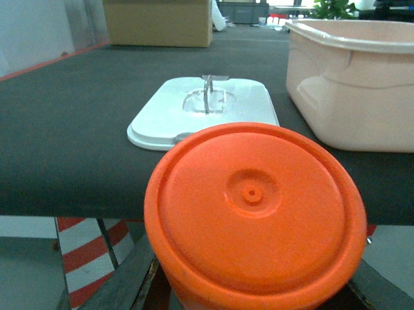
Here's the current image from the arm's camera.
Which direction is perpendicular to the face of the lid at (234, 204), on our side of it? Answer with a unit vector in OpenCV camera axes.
[-0.01, -0.36, -0.93]
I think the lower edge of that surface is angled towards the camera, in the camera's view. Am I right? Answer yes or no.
Yes.
